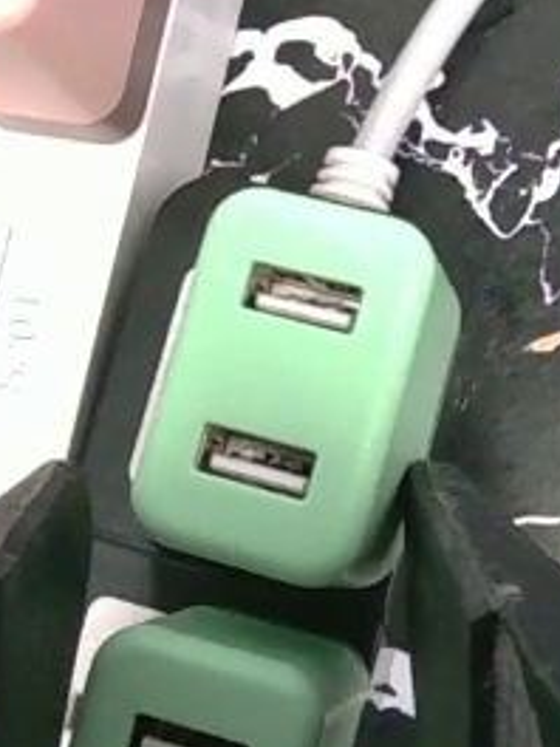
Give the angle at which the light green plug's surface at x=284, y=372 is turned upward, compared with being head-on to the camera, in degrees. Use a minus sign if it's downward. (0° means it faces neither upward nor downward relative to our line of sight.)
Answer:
10
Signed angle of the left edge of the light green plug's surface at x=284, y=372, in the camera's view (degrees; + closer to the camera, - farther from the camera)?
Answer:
-7
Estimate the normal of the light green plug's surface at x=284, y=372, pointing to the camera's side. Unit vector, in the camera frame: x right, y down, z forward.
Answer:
(-0.12, -0.16, -0.98)
